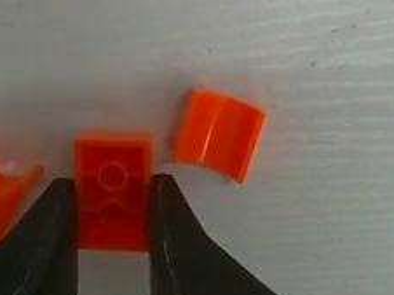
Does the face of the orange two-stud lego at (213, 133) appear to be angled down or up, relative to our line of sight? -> down
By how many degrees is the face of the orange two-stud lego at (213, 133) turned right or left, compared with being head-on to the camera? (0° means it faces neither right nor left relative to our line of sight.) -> 2° right
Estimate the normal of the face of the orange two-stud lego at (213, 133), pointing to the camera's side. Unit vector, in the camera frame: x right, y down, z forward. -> [0.01, 0.16, -0.99]
